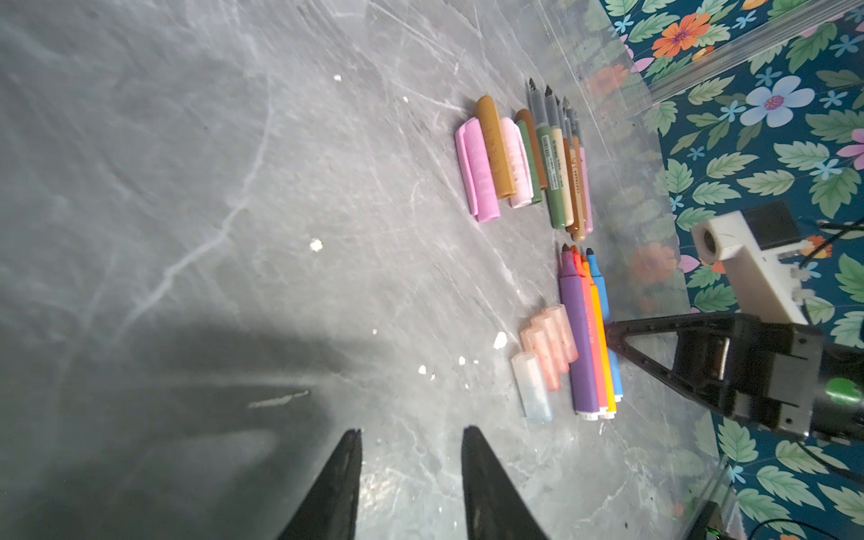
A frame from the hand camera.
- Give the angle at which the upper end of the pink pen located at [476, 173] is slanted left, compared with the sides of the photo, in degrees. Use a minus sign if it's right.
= 12
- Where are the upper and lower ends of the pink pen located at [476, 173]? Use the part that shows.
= [465, 120] and [486, 222]
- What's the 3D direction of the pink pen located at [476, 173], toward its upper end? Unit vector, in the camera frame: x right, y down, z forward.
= [-0.21, -0.98, 0.02]
